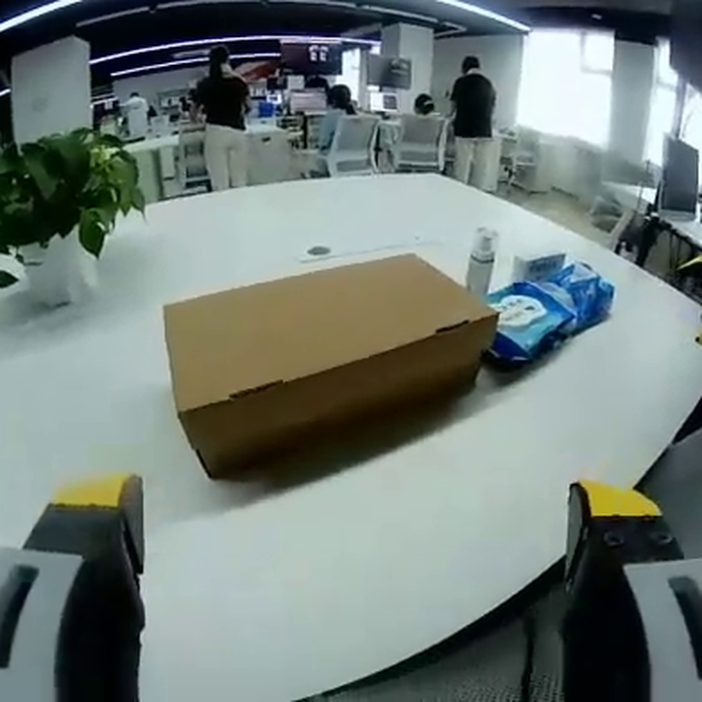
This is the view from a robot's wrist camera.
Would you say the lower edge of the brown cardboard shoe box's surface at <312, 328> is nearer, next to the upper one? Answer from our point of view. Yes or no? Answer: Yes
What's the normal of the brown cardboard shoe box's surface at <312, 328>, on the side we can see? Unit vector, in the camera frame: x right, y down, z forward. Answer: (0.02, -0.78, -0.62)
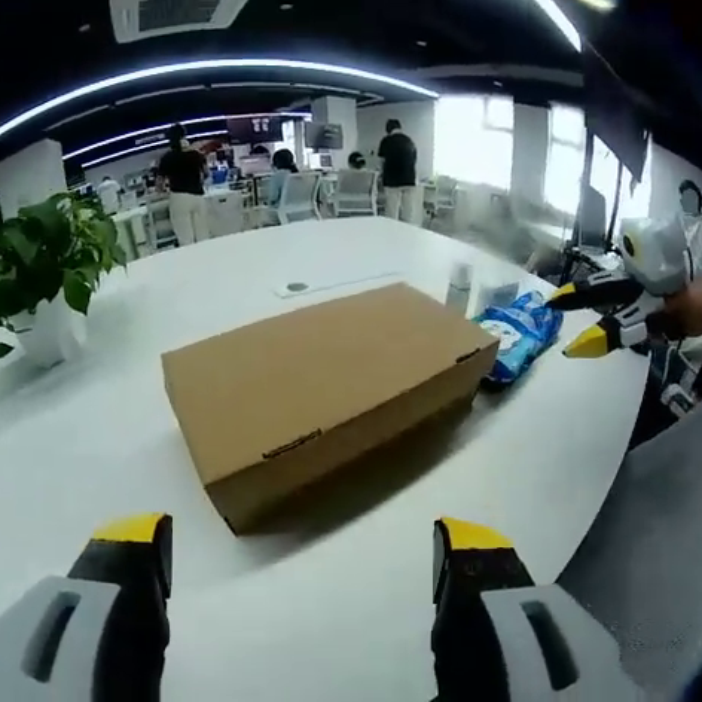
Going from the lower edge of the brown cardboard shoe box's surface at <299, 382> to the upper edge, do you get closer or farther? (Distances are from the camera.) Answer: Farther
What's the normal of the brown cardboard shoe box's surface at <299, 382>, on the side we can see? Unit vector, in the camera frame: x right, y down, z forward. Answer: (0.04, -0.82, -0.57)
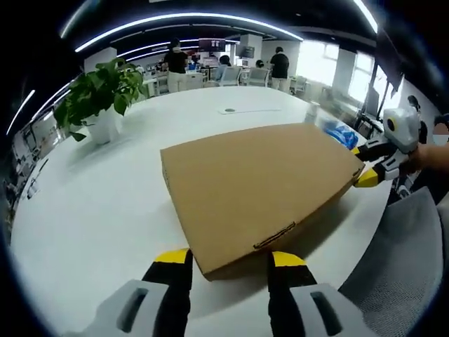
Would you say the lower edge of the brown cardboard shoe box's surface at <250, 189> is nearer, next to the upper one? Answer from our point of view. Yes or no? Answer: Yes
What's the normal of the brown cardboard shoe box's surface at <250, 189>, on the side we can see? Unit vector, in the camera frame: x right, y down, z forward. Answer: (0.02, -0.74, -0.67)
